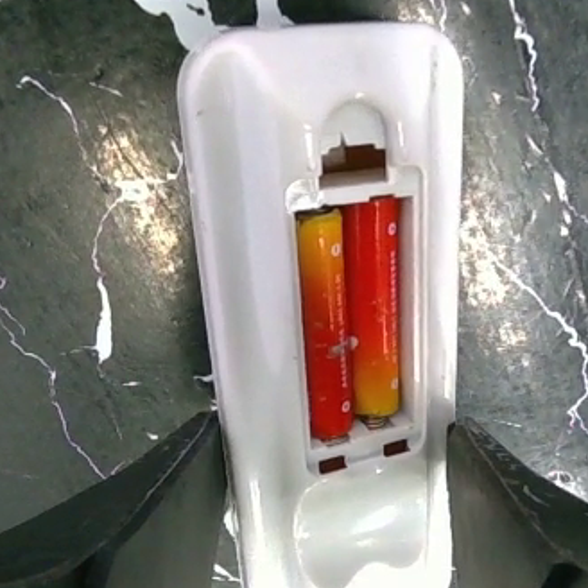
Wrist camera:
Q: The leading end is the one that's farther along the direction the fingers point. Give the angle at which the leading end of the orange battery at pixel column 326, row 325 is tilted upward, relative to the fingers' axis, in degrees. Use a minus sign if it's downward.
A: 62
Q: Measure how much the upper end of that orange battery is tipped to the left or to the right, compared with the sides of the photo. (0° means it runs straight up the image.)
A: 3° to the left.
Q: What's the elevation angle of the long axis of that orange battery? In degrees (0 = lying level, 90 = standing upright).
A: 2°.
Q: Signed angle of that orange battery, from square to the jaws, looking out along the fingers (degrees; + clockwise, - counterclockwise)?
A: -3
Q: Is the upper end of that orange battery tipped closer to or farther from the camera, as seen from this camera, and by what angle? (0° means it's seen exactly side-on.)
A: 22° closer to the camera.
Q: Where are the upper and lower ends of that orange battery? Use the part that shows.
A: column 320, row 210 and column 331, row 440
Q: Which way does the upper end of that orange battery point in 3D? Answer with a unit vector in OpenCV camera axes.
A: x=-0.06, y=-0.95, z=-0.31
